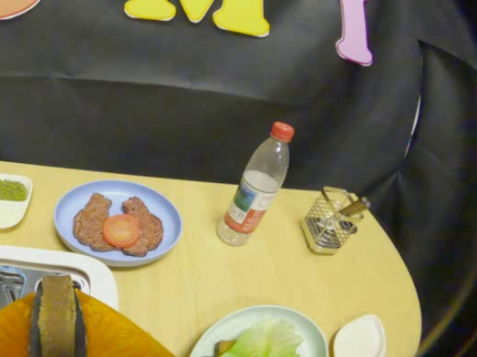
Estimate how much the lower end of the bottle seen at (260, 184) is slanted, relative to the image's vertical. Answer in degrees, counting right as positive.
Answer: -24
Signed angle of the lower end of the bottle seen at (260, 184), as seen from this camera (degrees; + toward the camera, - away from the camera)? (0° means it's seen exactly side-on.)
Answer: -20
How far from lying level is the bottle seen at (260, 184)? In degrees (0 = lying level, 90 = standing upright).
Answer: 84°
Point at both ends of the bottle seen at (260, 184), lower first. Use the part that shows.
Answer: (228, 243) and (283, 122)
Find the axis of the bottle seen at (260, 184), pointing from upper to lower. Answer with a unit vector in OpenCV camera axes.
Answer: (-0.34, 0.88, 0.34)
